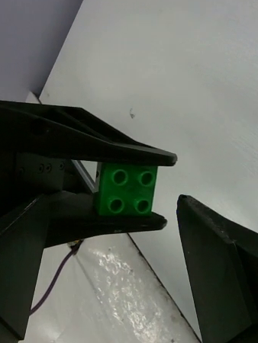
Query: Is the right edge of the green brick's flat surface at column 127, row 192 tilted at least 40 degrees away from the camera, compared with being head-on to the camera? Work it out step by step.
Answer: Normal (right, down, forward): (0.29, 0.28, -0.91)
Result: no
